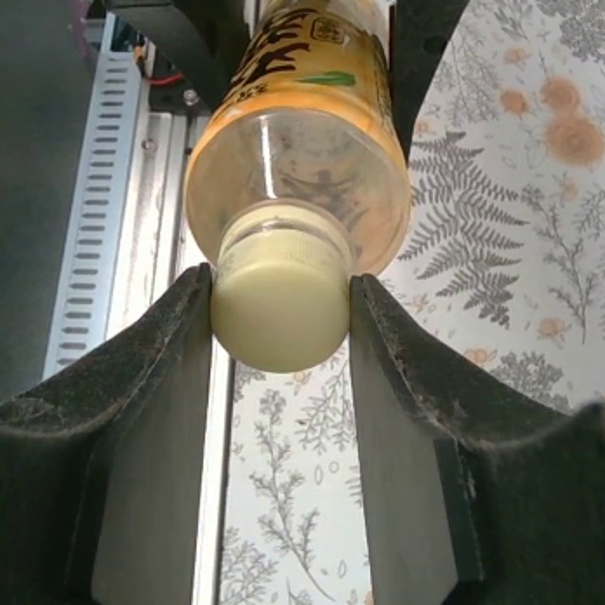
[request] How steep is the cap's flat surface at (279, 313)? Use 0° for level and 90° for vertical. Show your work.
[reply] Normal (right, down, forward): [0.03, 0.53, -0.84]
Up: [-0.01, -0.26, -0.96]
Result: 48°
